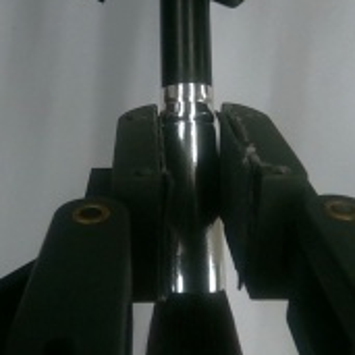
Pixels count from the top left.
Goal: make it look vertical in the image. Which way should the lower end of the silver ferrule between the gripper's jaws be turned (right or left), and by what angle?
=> Turn it 3° left
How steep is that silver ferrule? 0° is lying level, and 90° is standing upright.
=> 7°
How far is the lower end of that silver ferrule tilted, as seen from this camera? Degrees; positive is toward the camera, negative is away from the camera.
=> -5
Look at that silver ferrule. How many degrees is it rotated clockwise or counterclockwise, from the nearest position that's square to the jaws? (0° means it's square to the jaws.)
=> 3° counterclockwise
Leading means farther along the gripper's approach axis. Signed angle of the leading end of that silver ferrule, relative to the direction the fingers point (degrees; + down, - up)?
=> -73
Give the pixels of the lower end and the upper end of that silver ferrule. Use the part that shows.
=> 196,292 and 186,83
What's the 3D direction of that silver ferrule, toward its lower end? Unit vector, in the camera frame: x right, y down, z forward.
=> x=0.05, y=1.00, z=0.06
